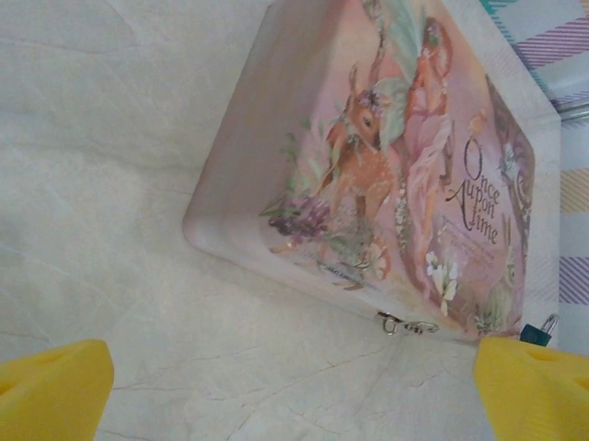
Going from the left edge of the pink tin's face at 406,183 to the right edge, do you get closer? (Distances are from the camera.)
No.
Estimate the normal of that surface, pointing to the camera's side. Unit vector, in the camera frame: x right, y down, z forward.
x=0.66, y=-0.05, z=-0.75
